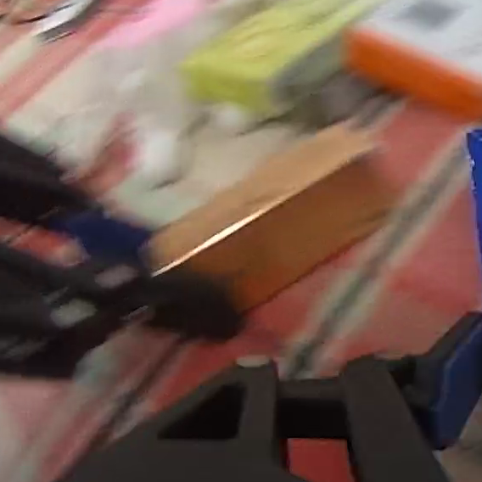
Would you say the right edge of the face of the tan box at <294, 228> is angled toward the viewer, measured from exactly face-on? no
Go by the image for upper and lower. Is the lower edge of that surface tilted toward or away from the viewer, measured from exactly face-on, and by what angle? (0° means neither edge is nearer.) 29 degrees away from the viewer
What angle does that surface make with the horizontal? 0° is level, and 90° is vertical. 85 degrees
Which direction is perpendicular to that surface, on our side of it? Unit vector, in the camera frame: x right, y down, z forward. x=0.26, y=0.48, z=-0.84
